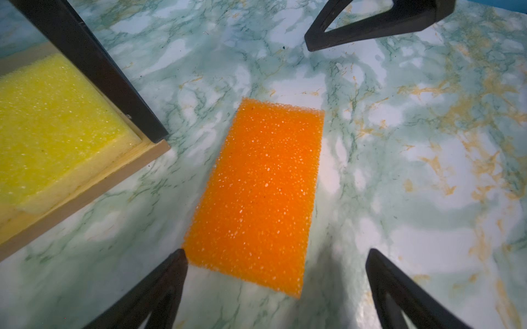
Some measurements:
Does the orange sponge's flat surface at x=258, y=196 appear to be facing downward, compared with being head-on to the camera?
no
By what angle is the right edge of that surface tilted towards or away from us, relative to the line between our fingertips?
0°
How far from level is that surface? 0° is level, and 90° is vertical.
0°
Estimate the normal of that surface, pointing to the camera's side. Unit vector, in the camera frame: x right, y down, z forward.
(-0.04, -0.45, -0.89)
